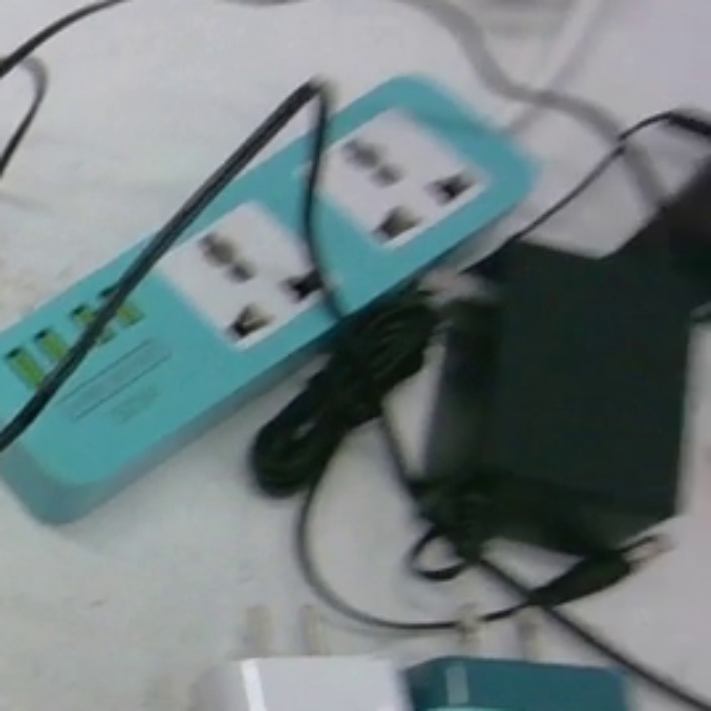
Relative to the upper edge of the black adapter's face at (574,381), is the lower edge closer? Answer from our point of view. Yes.
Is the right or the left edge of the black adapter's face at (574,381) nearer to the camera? Left.
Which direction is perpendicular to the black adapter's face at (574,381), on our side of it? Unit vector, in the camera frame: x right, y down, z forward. (0.38, -0.47, -0.79)
